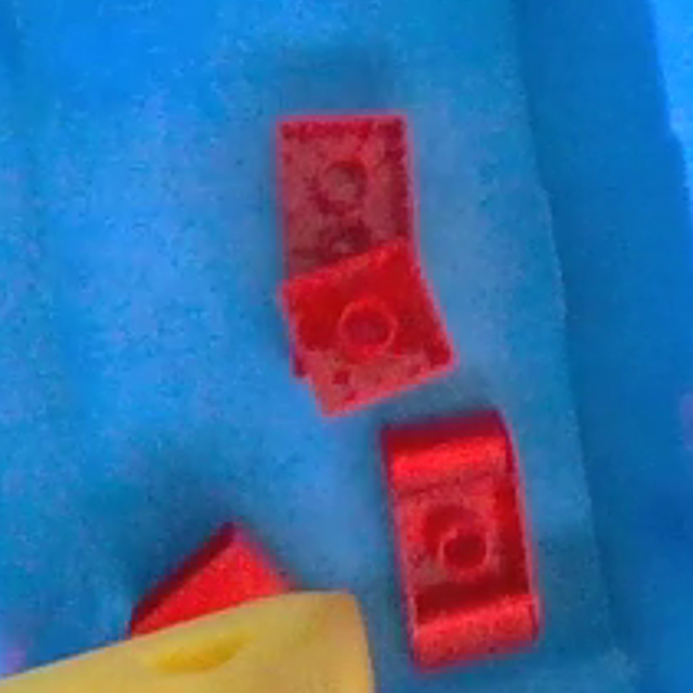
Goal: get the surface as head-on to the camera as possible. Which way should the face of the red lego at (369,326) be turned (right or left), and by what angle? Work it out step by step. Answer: Normal (right, down, forward): x=-0.11, y=0.04, z=-0.99
Result: turn it right by 5 degrees
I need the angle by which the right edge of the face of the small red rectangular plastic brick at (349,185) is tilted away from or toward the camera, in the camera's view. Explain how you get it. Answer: Normal (right, down, forward): x=0.07, y=-0.05, z=-1.00
Result: away by 5 degrees
